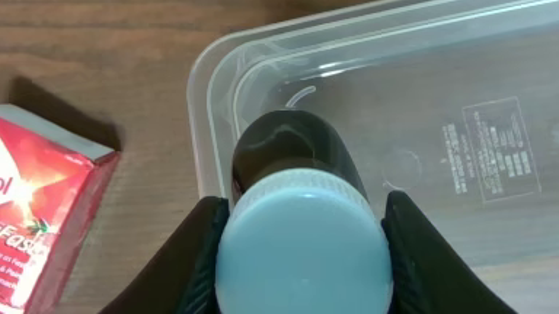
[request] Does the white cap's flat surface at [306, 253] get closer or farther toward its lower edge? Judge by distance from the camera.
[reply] farther
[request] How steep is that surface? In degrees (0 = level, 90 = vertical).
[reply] 5°
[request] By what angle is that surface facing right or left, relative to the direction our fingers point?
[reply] left by 1°
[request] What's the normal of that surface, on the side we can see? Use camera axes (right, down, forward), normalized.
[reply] x=-0.04, y=0.15, z=-0.99
